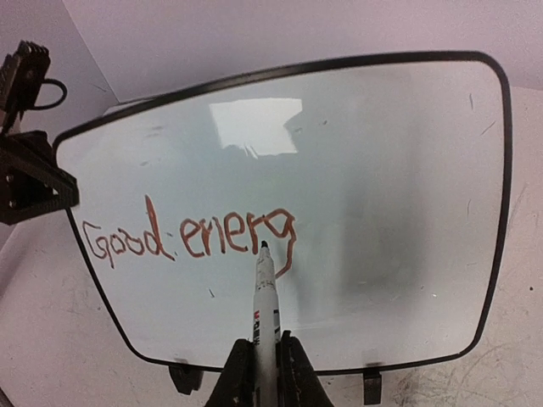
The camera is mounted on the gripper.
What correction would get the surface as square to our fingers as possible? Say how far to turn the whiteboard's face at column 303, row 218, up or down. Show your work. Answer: Normal (right, down, forward): x=-0.17, y=0.32, z=-0.93
Fingers: x=-0.02, y=-0.44, z=0.90
Result: turn it down by 7 degrees
